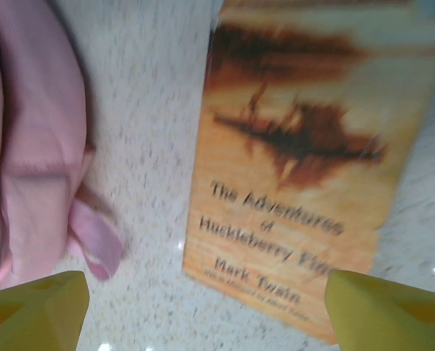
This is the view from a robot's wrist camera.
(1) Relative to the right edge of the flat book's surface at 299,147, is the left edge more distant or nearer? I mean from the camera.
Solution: More distant
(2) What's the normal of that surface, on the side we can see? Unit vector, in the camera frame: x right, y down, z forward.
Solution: (-0.49, 0.20, -0.85)
